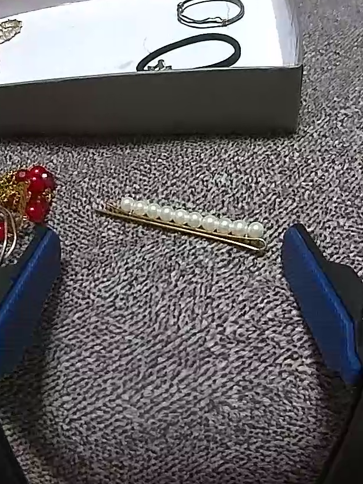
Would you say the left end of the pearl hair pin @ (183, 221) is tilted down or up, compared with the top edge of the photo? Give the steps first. Ends: left (98, 200); right (268, 238)
Result: up
